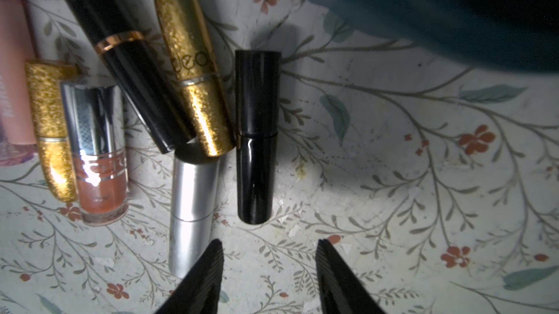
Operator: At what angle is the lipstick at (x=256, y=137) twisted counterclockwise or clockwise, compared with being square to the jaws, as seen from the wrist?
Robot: clockwise by 3 degrees
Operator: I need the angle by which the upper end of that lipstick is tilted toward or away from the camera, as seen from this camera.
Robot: toward by 23 degrees
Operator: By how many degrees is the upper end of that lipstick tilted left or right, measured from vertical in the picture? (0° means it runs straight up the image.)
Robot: right by 1 degree
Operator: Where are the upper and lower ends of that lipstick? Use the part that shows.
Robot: (x=258, y=50) and (x=253, y=224)
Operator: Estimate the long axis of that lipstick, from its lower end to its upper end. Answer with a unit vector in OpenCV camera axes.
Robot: x=0.07, y=-0.91, z=-0.42
